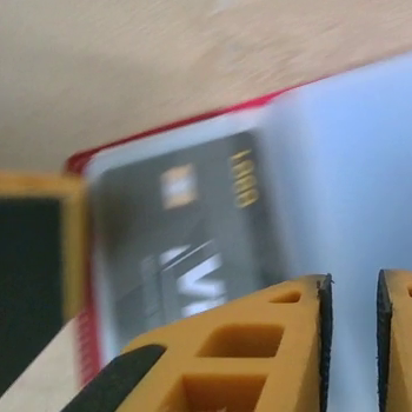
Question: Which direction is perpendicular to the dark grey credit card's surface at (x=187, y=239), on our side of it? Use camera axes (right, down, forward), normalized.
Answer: [-0.48, -0.03, -0.87]

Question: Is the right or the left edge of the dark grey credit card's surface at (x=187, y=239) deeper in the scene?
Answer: The left edge

